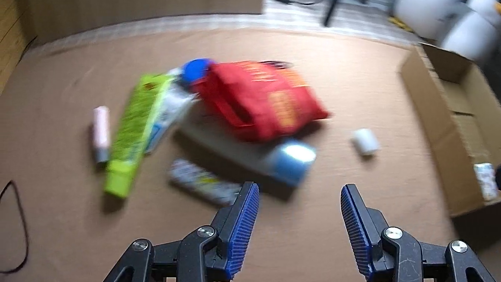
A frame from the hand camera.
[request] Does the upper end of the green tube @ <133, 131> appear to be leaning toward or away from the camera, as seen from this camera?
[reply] Away from the camera
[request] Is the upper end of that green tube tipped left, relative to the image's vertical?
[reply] No
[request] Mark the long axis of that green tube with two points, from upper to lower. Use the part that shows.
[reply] <159, 69> and <116, 196>
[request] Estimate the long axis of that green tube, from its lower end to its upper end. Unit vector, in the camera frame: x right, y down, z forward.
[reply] (0.07, -0.86, 0.50)
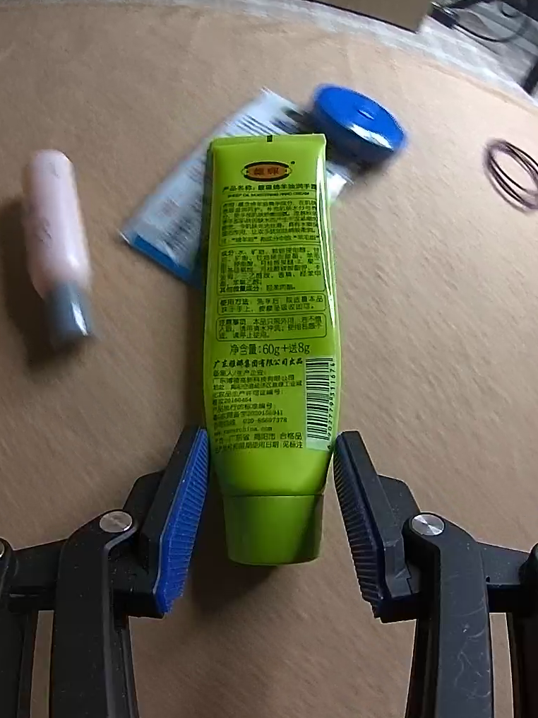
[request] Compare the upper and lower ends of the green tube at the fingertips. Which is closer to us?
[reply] The lower end
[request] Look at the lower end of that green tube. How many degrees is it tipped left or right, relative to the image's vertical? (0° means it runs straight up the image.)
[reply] Right by 1°
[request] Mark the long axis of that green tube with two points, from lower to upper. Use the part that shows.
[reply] <274, 564> and <270, 134>
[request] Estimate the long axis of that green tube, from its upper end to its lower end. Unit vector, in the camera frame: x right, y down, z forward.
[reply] (0.01, 0.97, -0.26)
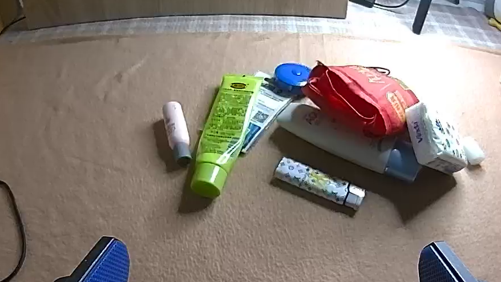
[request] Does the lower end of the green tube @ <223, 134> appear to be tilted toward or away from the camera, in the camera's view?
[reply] Toward the camera
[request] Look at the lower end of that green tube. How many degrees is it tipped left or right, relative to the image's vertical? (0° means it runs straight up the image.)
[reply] Left by 19°
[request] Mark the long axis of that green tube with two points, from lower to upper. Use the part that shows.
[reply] <203, 196> and <244, 72>
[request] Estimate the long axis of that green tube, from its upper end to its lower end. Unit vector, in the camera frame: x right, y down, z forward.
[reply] (-0.18, 0.72, -0.67)
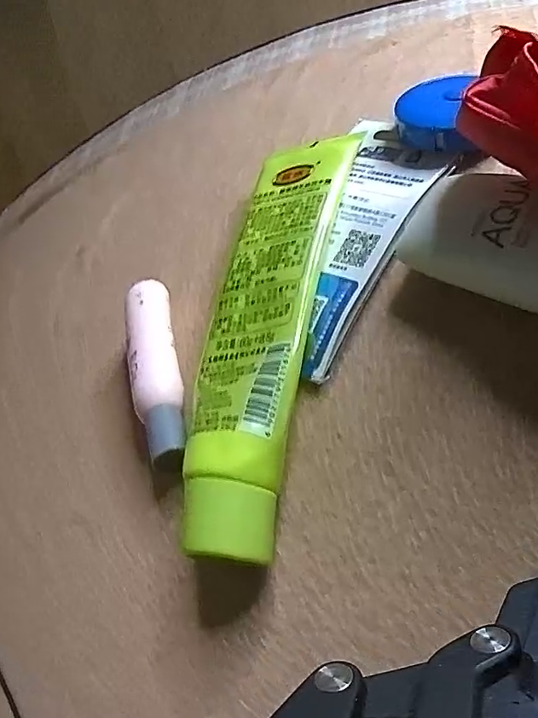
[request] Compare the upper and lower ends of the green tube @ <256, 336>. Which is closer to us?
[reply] The lower end
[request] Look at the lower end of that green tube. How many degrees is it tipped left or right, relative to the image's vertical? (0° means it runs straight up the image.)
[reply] Left by 11°
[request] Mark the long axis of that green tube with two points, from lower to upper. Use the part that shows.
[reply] <236, 561> and <322, 120>
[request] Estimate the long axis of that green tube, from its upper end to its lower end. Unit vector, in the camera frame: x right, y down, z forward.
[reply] (-0.15, 0.87, -0.47)
